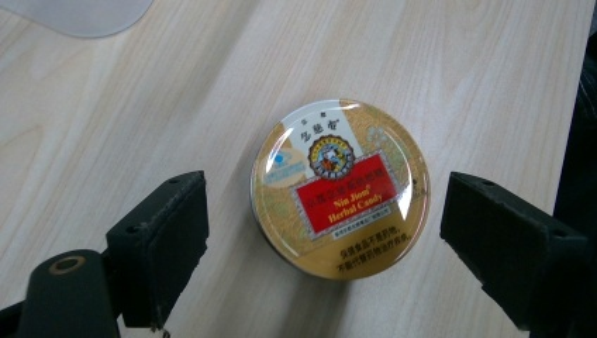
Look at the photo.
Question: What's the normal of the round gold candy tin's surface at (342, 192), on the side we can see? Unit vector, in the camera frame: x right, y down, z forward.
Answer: x=0.11, y=-0.19, z=-0.98

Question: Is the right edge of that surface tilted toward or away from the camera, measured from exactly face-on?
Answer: away

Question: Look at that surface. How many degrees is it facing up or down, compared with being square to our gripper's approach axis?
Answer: 29 degrees up

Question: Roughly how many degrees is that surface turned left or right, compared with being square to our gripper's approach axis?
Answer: 7 degrees right

